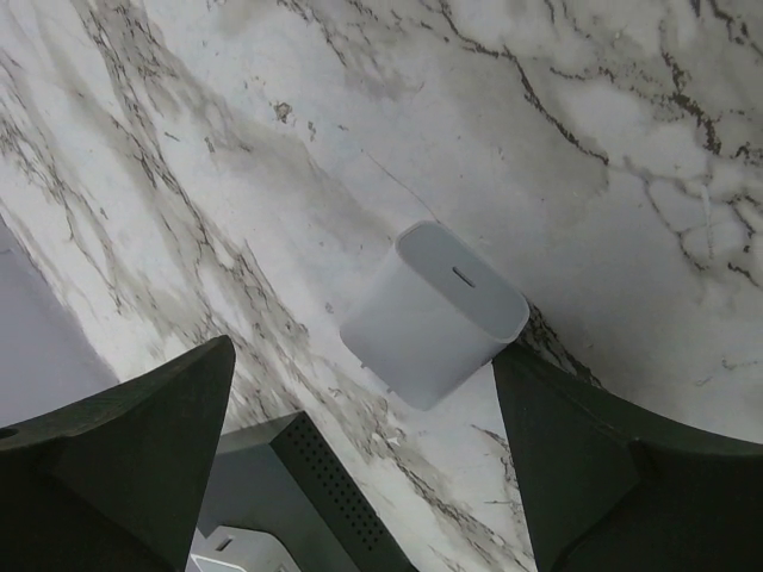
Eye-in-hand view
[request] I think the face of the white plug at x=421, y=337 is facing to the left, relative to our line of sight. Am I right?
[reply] yep
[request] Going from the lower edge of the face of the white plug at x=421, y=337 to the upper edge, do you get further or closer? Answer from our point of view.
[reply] closer
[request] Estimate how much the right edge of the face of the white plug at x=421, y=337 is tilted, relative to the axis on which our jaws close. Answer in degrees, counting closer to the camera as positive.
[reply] 23
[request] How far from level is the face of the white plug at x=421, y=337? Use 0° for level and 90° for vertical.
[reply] 8°
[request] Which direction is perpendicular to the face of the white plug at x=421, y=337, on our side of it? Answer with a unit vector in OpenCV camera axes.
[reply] x=-0.40, y=0.44, z=-0.80
